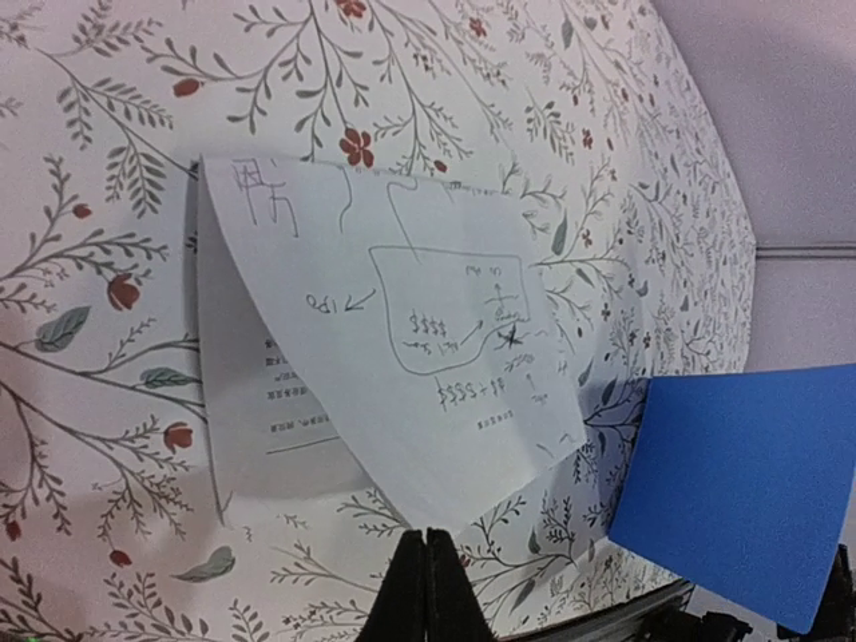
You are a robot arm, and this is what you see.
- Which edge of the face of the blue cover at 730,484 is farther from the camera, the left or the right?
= left
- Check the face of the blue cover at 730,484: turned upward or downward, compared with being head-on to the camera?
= up
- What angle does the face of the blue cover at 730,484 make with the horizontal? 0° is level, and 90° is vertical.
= 61°
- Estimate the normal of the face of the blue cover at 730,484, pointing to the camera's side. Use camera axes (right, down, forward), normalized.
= [-0.94, -0.31, -0.18]
